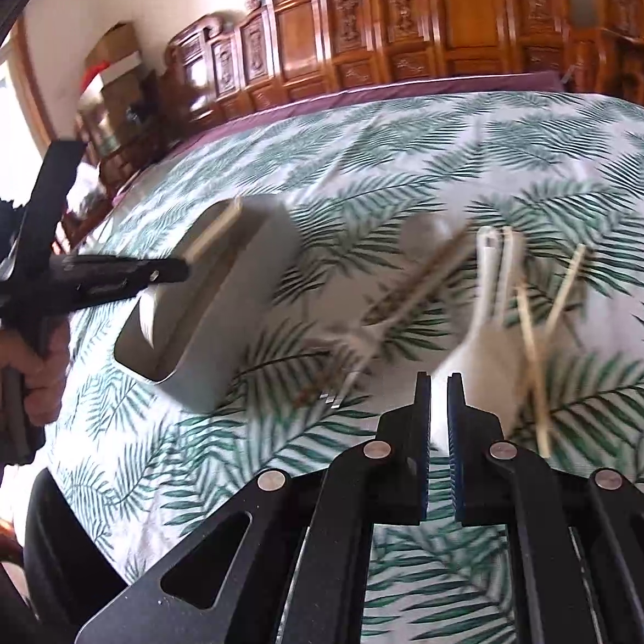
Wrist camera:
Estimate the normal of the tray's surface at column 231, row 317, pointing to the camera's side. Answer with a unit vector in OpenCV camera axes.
x=0.86, y=0.10, z=-0.50
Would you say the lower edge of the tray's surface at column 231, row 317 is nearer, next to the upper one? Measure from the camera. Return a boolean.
False
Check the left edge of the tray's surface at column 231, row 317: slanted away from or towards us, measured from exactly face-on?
Towards.
